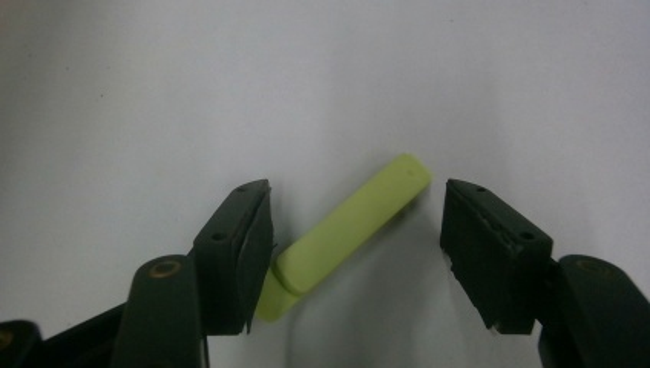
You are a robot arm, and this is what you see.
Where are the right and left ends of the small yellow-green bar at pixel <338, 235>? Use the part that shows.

<420, 161> and <252, 312>

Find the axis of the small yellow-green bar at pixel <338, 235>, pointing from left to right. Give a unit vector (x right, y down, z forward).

[0.75, -0.63, 0.21]

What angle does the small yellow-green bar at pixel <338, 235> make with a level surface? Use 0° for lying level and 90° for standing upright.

0 degrees.

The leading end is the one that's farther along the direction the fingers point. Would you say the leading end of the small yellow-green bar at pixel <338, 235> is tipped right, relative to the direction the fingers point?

Yes.

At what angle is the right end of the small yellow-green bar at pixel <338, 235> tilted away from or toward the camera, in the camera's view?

9 degrees away.

